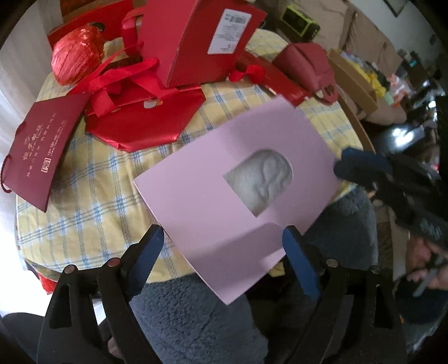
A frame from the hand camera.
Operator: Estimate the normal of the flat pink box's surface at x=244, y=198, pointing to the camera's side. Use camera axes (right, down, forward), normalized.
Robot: [0.17, -0.30, -0.94]
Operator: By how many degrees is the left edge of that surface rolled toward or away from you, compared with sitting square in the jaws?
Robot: toward by 9 degrees
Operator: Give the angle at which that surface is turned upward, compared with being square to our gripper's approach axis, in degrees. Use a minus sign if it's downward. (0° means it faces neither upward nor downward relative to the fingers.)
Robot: 34
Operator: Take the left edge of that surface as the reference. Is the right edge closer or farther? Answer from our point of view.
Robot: farther
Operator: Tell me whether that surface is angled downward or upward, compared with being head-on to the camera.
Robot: up
